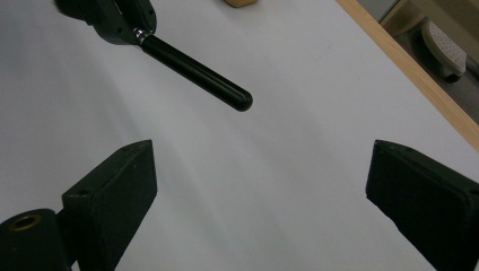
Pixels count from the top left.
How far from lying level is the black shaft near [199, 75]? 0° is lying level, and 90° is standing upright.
10 deg
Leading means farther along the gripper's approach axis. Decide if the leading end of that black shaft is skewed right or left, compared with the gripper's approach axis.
left
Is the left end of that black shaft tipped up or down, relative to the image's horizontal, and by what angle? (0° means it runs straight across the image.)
up by 32 deg
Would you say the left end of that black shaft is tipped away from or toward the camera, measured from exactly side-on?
away
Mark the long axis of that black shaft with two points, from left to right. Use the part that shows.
[143, 40] and [250, 106]
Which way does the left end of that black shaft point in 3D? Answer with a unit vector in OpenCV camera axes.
x=-0.81, y=-0.54, z=0.23
